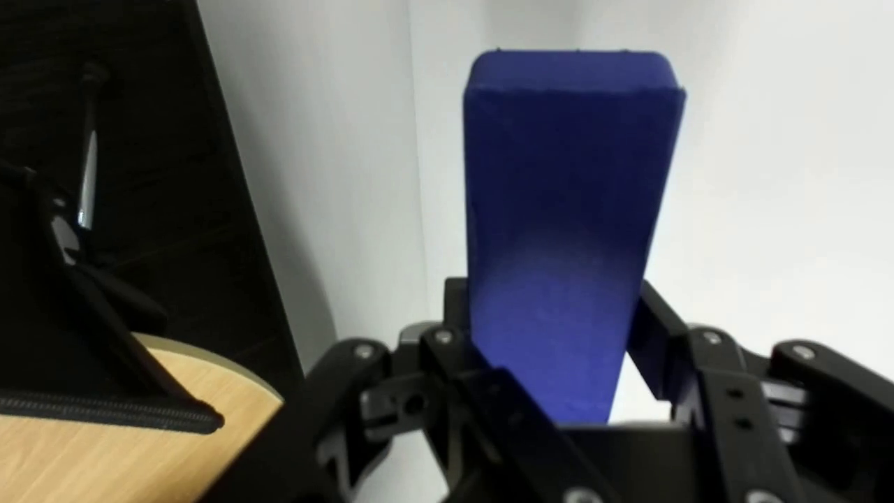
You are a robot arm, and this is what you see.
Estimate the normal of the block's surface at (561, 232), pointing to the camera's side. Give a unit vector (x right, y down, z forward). [-0.11, 0.50, -0.86]
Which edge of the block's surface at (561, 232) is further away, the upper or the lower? The lower edge.
